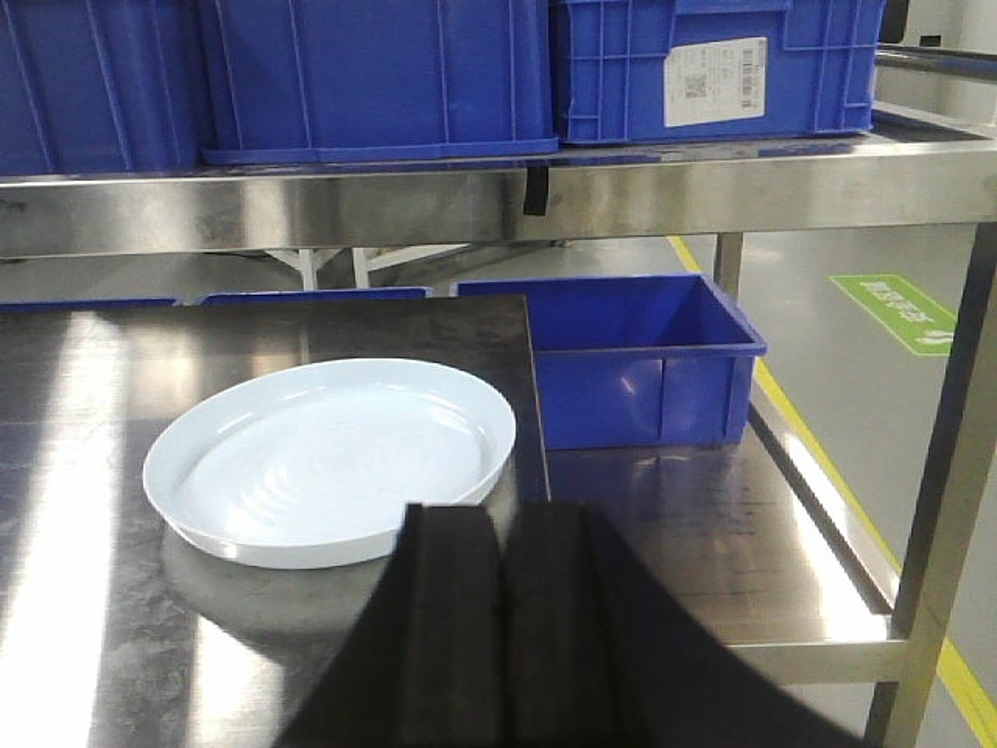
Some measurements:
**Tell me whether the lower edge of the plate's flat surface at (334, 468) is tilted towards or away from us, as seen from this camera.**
Towards.

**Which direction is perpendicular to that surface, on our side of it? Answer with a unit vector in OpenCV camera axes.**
x=-0.03, y=-0.89, z=-0.46

